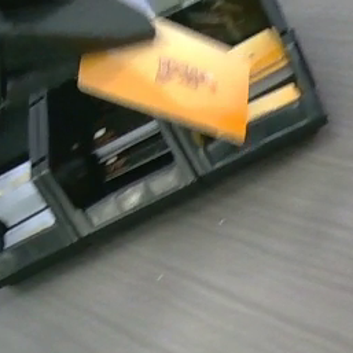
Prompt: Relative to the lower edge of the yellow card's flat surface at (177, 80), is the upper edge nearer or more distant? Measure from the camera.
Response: more distant

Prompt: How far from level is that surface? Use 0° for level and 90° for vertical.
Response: 54°

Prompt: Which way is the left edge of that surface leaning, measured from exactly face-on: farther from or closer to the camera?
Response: closer

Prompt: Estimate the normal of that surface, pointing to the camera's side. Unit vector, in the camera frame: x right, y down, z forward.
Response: [0.28, -0.31, -0.91]

